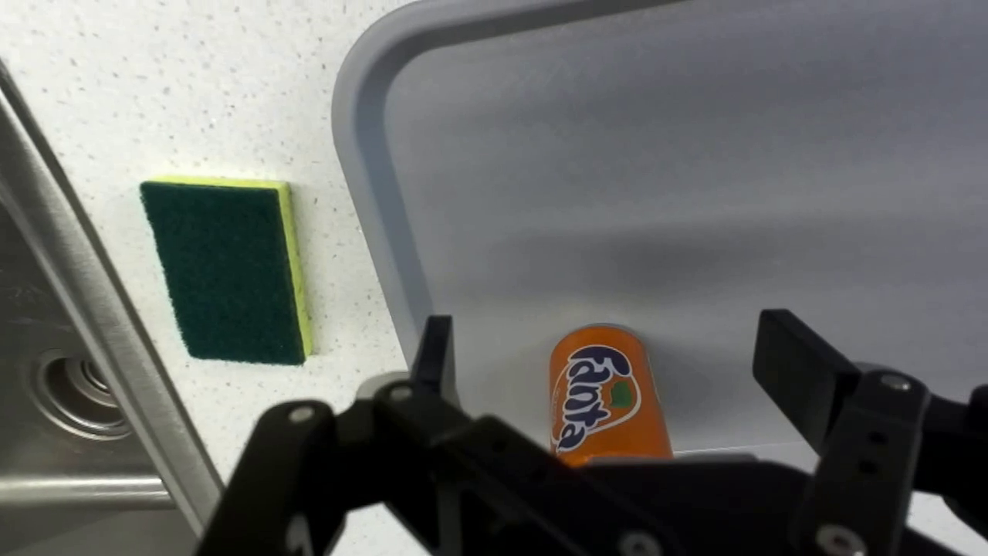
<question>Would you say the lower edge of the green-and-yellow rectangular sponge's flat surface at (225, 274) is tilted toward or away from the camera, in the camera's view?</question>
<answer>away from the camera</answer>
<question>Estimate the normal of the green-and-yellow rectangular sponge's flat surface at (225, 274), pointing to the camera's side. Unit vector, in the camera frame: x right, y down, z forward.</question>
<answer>(-0.06, 0.47, -0.88)</answer>
